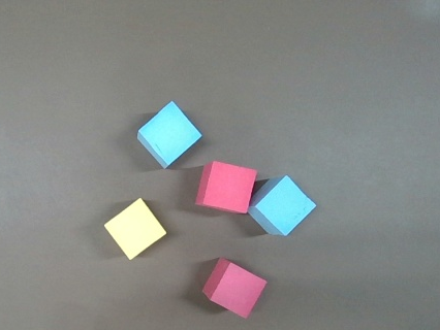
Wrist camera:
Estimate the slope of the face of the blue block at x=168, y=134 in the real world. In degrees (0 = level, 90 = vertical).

1 degree.

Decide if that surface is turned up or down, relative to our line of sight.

Up.

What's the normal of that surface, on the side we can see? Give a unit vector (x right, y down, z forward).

x=0.24, y=-0.08, z=-0.97

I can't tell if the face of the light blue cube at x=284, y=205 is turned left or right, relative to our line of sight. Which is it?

Right.

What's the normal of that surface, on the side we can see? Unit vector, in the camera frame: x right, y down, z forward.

x=0.23, y=-0.09, z=-0.97

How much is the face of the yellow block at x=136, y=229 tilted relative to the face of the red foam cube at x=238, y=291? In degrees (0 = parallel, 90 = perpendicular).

2 degrees.

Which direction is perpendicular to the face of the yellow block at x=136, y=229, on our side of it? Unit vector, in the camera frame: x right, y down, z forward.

x=0.26, y=-0.10, z=-0.96

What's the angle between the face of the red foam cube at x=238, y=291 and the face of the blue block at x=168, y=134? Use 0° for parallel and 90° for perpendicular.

2 degrees.

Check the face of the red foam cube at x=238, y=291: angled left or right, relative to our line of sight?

Right.

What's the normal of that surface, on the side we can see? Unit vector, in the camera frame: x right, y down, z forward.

x=0.23, y=-0.11, z=-0.97

